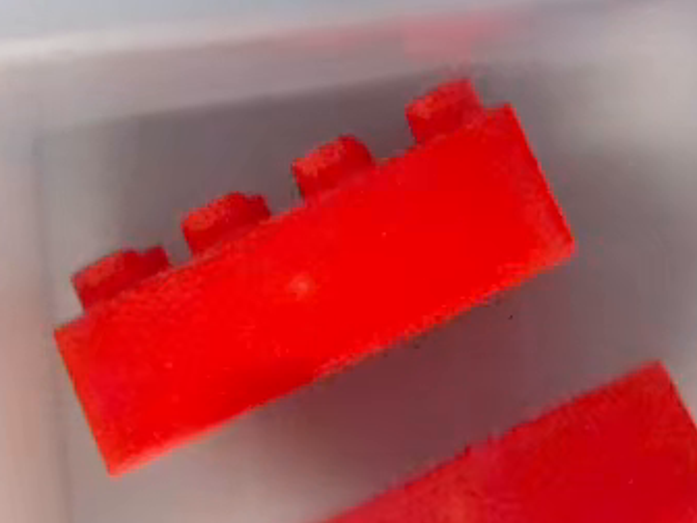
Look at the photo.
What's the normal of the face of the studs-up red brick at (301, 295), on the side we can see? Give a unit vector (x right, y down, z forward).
(-0.01, 0.07, -1.00)

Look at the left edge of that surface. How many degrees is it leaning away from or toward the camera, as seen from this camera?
away by 2°

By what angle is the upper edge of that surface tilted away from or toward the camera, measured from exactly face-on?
toward by 5°

